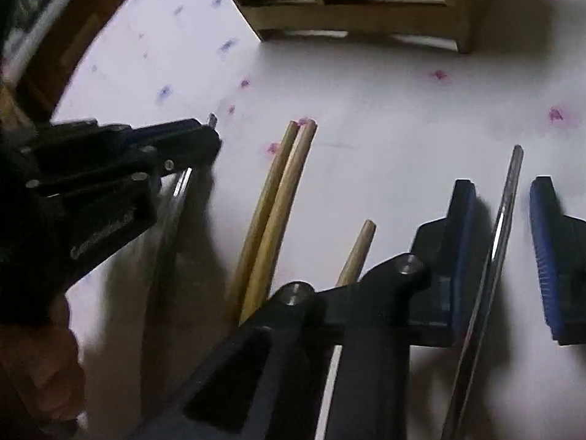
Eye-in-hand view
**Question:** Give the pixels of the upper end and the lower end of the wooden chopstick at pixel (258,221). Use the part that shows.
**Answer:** (296,122) and (231,323)

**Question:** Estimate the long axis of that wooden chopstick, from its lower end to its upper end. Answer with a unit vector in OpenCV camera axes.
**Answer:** (0.33, -0.93, 0.18)

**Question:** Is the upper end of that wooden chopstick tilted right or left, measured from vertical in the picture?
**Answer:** Right

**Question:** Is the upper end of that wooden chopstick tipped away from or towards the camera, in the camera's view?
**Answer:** Away

